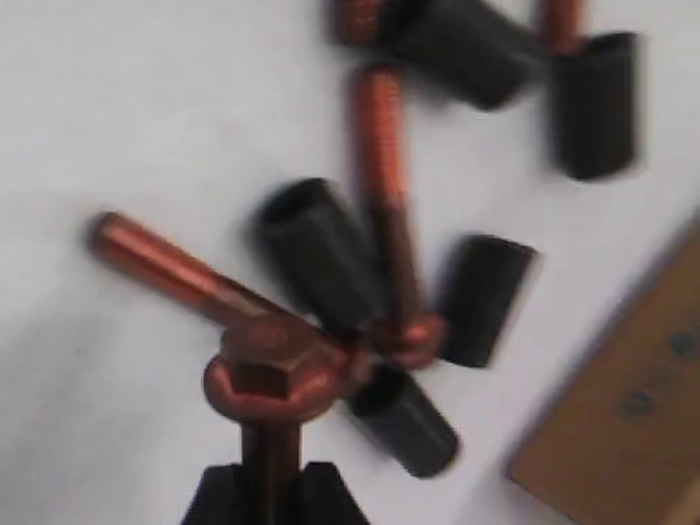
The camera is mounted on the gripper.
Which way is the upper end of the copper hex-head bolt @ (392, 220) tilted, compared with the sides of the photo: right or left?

Left

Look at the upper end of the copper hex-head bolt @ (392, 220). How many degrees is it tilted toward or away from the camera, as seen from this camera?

21° toward the camera

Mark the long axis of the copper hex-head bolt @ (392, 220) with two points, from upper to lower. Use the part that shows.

(368, 67) and (417, 367)

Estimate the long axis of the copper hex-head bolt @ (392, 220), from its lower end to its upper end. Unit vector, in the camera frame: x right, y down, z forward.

(-0.18, -0.90, -0.39)

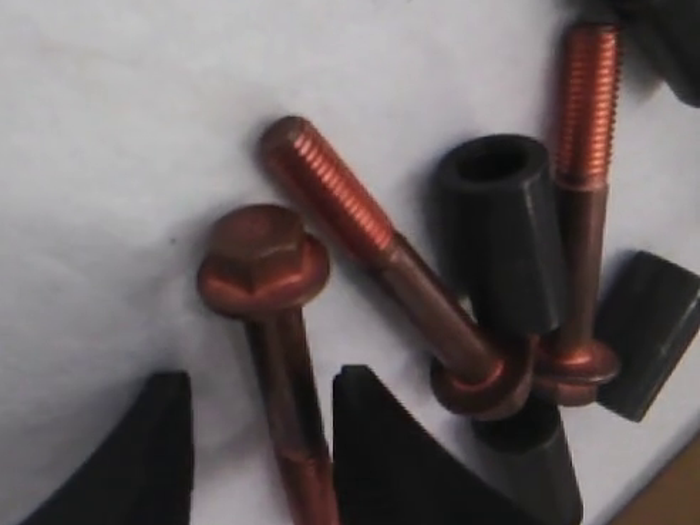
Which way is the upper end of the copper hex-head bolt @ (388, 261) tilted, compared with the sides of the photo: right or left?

Left

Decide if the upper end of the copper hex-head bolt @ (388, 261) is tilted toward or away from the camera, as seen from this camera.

Toward the camera

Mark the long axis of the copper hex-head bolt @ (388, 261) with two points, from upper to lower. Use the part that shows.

(276, 122) and (512, 414)

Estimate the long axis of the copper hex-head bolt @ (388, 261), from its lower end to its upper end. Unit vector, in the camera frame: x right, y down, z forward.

(-0.51, -0.60, -0.61)

